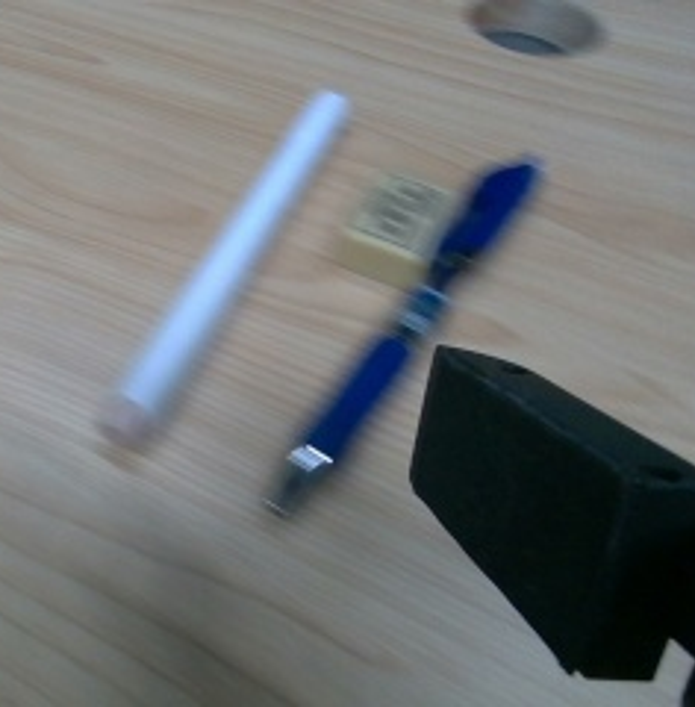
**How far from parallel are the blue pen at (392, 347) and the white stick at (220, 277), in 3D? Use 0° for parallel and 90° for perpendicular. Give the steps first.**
Ends: upper (526, 158); lower (275, 512)
Axis, lower to upper (right, down, forward): (0.47, -0.67, 0.58)
Other ends: upper (338, 94); lower (115, 441)
Other axis, lower to upper: (0.32, -0.72, 0.62)
Result: 9°

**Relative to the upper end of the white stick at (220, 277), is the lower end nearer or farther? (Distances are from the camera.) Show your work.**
Ends: lower (115, 441); upper (338, 94)
Axis, upper to lower (right, down, forward): (-0.32, 0.72, -0.62)
Result: Nearer

